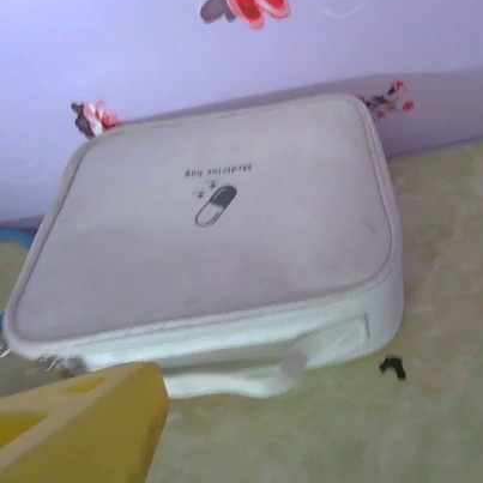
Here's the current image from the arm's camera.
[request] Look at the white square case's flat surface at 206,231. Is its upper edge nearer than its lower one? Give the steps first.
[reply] Normal (right, down, forward): (-0.28, -0.62, -0.73)
Result: nope
